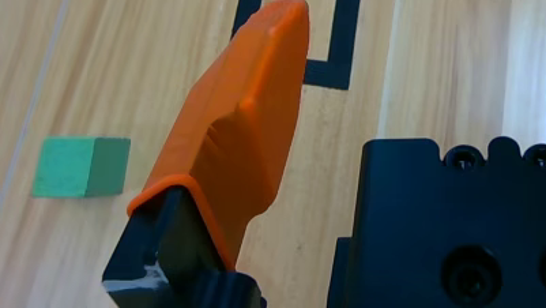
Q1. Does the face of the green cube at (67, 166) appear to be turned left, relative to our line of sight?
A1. yep

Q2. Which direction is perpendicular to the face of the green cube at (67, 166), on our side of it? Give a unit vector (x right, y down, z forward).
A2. [-0.35, -0.01, -0.94]

